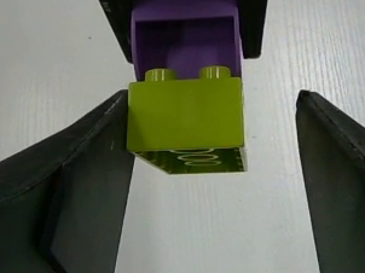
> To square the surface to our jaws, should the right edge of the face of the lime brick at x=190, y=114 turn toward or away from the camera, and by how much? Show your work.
Normal (right, down, forward): (-0.17, -0.11, -0.98)
Line between the fingertips: (1.00, 0.00, -0.09)
Result: turn it 5° away from the camera
